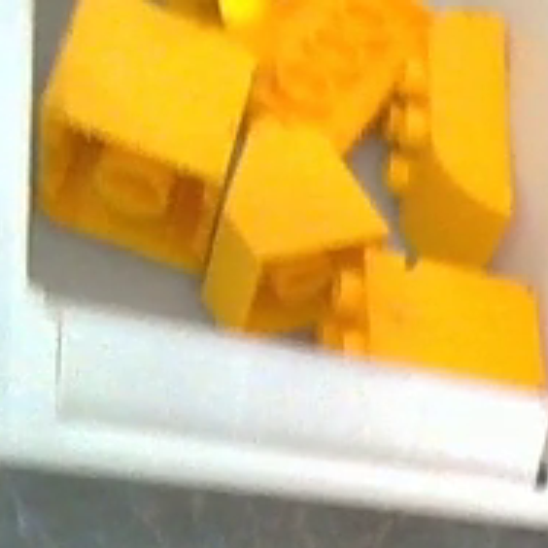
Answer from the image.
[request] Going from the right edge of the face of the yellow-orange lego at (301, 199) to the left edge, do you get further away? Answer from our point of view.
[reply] Nope
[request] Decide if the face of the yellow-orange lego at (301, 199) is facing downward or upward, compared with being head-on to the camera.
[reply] Up
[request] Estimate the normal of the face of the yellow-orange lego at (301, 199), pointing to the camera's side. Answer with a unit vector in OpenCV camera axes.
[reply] [0.18, -0.59, -0.79]
